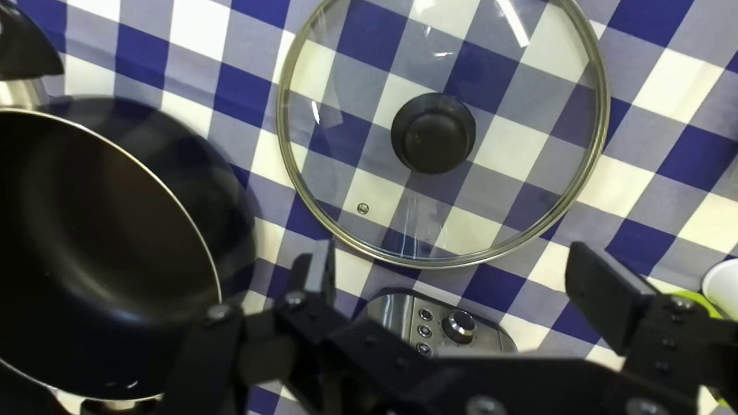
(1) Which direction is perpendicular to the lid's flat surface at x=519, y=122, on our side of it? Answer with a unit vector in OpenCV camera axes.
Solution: (-0.14, 0.39, -0.91)
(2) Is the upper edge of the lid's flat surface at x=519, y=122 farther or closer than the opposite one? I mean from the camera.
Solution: Closer
